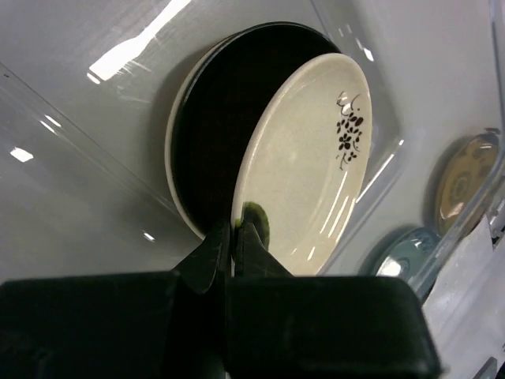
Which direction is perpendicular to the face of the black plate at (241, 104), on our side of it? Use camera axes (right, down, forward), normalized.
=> (0.30, 0.11, -0.95)
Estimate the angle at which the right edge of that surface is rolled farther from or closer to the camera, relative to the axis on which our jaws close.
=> 18° farther from the camera
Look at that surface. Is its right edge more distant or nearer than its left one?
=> more distant
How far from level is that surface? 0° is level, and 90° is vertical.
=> 17°
